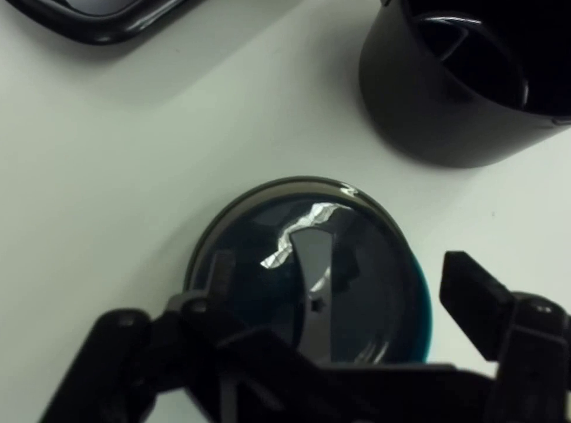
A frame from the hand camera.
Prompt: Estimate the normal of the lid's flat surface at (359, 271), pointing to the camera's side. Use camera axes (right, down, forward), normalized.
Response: x=0.19, y=-0.21, z=-0.96

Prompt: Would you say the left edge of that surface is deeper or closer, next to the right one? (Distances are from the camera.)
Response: closer

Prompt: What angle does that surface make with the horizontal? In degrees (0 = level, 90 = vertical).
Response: 3 deg

